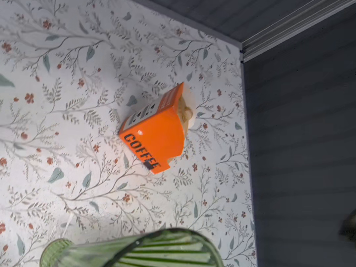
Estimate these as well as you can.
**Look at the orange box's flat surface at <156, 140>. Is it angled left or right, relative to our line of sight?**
Left.

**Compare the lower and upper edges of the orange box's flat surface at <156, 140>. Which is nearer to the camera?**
Upper.

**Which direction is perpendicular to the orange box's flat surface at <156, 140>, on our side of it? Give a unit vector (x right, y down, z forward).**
(-0.26, 0.65, -0.71)

